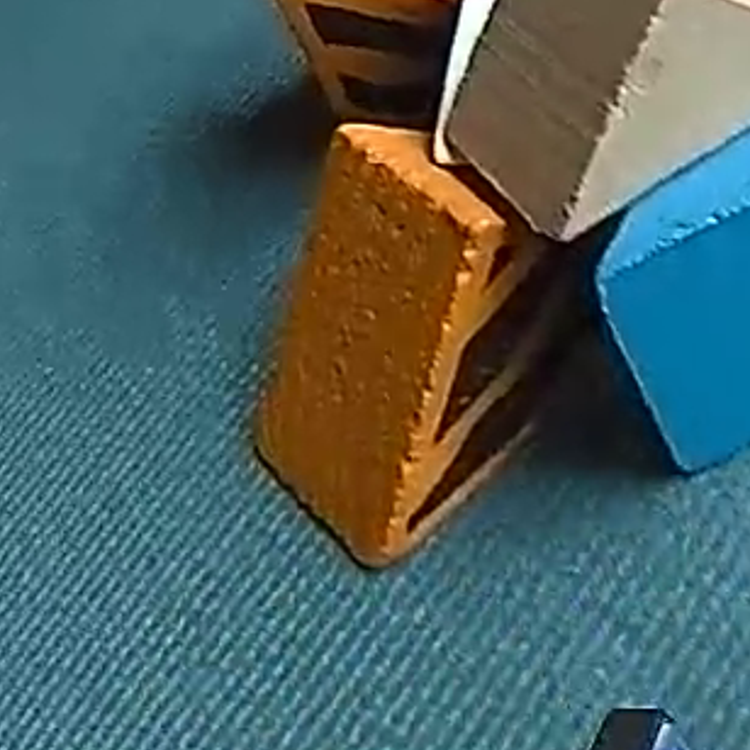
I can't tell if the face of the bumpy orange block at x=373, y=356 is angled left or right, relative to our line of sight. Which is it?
Left.

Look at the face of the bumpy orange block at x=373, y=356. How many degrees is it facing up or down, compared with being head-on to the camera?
0 degrees.

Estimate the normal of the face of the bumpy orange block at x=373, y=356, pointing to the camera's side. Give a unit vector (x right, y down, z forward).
(-0.81, 0.01, -0.58)

